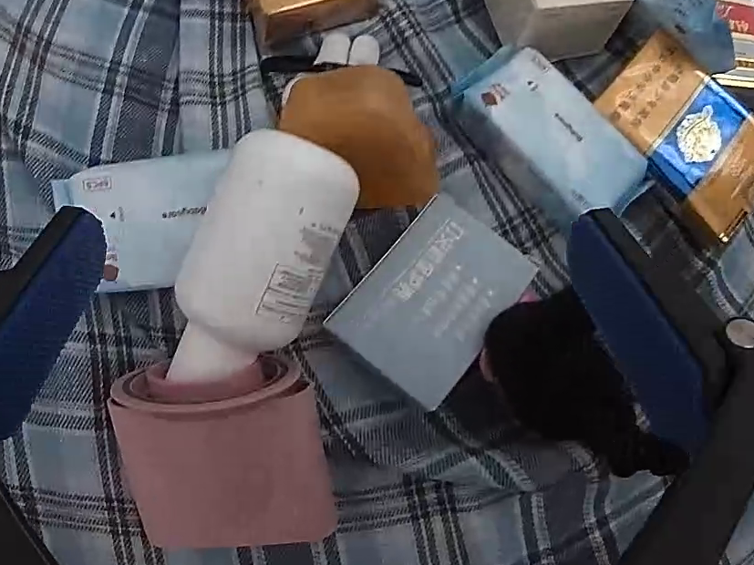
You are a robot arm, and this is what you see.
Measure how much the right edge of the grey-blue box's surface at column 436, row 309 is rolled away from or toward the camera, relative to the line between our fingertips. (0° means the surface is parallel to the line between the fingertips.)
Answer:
0°
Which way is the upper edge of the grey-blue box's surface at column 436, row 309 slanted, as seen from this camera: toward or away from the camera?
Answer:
Away
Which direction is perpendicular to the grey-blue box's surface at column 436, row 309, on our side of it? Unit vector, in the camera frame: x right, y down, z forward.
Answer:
x=0.09, y=-0.20, z=-0.98
